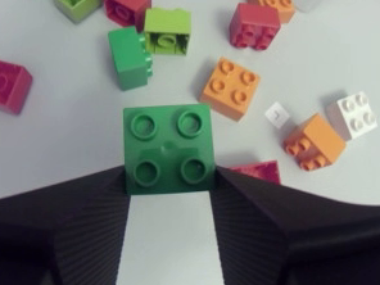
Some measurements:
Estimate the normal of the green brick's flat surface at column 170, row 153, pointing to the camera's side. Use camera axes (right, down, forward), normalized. (0.05, -0.14, -0.99)
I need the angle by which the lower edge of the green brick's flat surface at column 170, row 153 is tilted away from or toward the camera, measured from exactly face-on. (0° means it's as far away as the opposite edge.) 6 degrees toward.
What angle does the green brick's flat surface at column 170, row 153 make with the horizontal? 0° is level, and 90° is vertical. 6 degrees.
